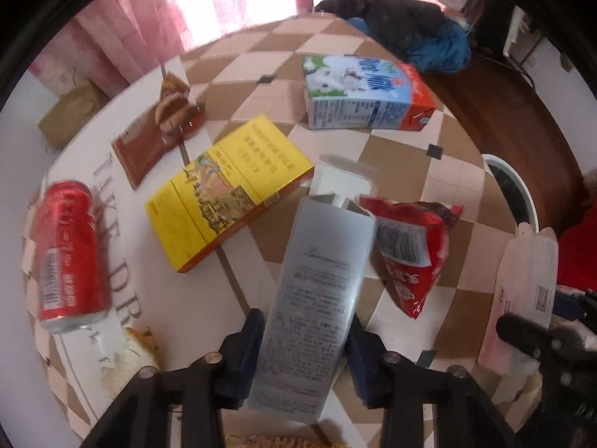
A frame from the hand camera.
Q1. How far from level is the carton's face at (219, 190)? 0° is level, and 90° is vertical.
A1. 0°

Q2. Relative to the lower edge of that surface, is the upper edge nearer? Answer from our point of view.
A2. no

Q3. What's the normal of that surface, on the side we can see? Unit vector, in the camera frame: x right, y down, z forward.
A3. (-0.02, -0.23, -0.97)

